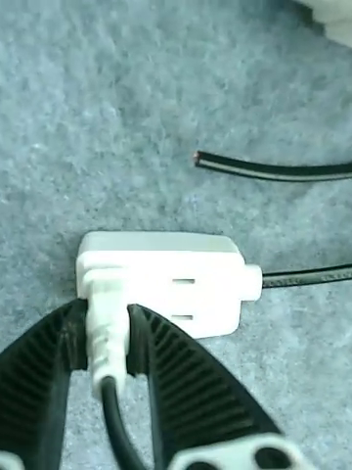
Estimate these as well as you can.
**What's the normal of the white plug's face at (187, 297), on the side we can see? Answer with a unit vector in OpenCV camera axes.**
x=0.15, y=0.41, z=-0.90

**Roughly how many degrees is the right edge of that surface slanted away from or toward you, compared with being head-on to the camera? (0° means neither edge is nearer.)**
12° away.

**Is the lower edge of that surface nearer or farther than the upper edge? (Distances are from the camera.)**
Farther.

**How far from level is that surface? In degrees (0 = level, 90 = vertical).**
4°.

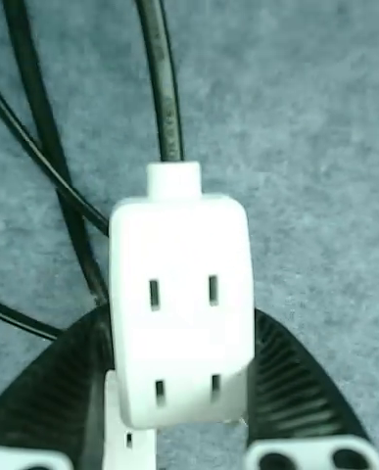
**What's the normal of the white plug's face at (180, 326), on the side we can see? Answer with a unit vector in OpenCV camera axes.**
x=0.11, y=0.16, z=-0.98

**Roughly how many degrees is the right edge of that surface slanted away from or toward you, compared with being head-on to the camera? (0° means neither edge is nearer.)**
5° away.

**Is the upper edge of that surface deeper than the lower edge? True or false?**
False.

